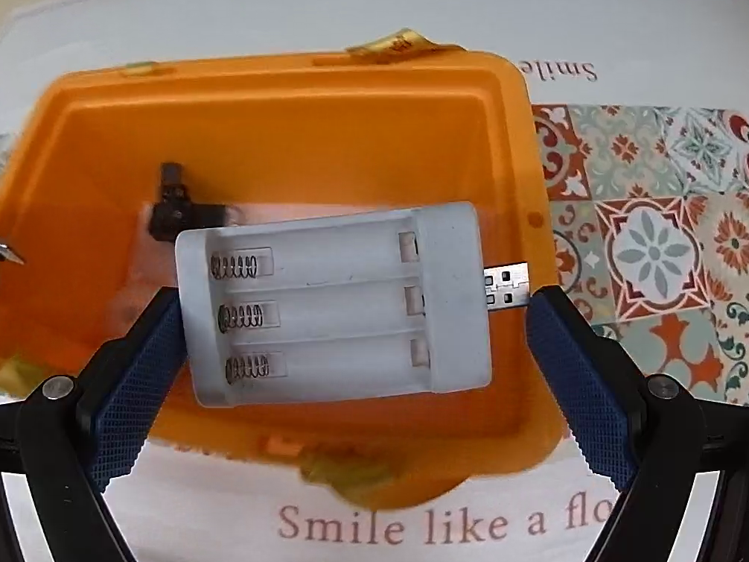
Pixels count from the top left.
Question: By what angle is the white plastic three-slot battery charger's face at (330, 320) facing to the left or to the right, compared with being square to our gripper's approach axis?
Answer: 2 deg left

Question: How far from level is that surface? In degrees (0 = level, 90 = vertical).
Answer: 23 deg

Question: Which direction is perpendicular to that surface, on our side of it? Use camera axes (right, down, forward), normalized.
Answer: (0.00, 0.06, -1.00)

